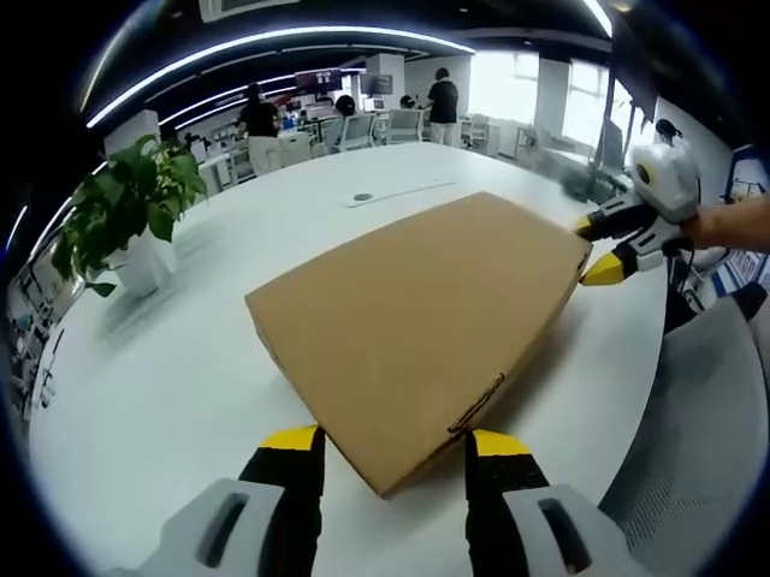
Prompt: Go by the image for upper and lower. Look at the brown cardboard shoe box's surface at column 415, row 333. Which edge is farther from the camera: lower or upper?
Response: upper

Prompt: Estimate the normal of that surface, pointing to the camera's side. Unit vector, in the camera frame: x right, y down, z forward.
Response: x=-0.03, y=-0.74, z=-0.68

